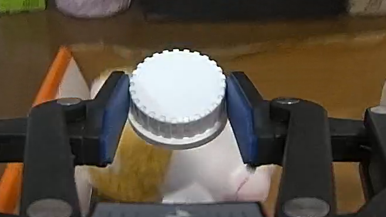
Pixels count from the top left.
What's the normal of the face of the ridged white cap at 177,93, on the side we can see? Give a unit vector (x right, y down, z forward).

[0.00, -0.57, -0.82]

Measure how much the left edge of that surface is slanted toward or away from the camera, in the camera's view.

2 degrees away

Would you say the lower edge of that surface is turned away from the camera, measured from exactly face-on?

no

